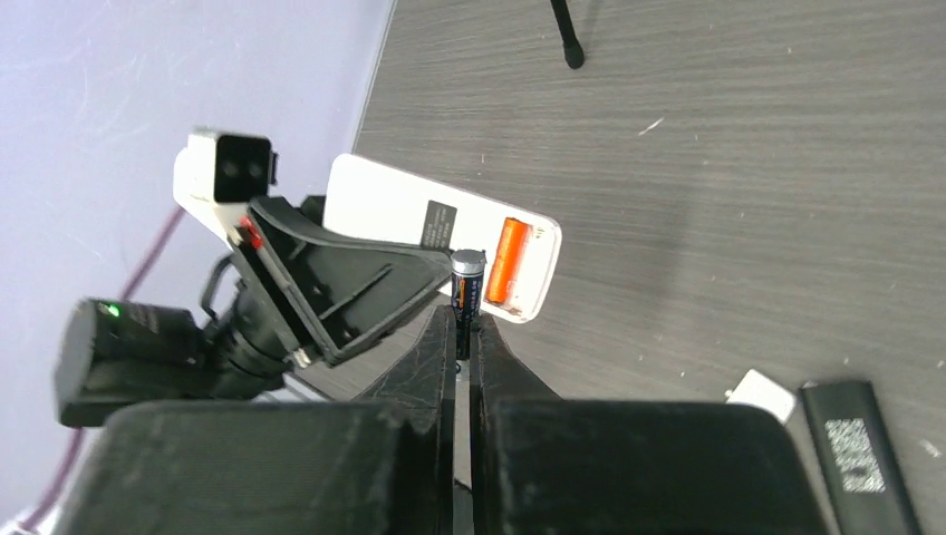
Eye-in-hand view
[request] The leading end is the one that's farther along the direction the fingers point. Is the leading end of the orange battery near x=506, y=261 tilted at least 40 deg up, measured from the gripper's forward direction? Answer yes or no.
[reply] Yes.
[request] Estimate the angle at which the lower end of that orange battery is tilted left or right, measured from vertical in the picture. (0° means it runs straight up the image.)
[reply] 16 deg left.
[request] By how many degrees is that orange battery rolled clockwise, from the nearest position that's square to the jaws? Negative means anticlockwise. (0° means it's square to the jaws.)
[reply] 17
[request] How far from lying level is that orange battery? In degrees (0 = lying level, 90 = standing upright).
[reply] 14 deg.
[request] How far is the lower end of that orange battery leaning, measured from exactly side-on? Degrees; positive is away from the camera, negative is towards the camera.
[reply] 16
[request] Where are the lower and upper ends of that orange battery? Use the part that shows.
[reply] x=494, y=303 and x=519, y=220
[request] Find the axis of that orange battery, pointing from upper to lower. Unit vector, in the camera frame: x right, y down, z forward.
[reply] (-0.25, 0.92, 0.30)
